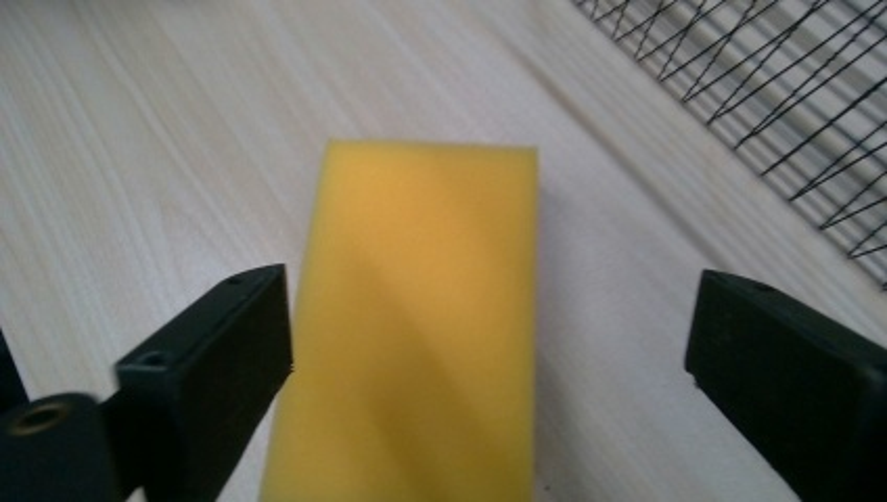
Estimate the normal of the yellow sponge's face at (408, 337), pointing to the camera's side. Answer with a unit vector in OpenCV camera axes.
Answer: x=-0.05, y=-0.30, z=-0.95
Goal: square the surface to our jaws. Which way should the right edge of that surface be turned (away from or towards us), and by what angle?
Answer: Turn it away from us by 4 degrees
